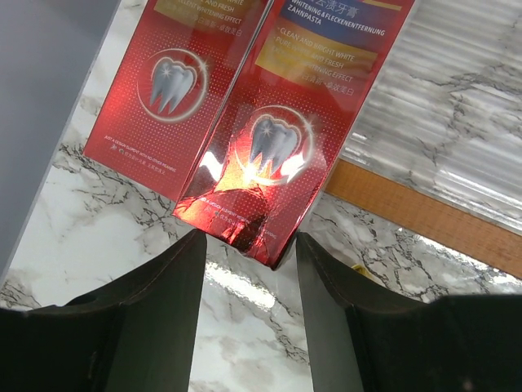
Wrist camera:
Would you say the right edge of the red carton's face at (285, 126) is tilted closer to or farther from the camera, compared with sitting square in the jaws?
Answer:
Closer to the camera.
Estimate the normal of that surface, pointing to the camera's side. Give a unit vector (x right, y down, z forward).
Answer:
(-0.18, -0.04, -0.98)
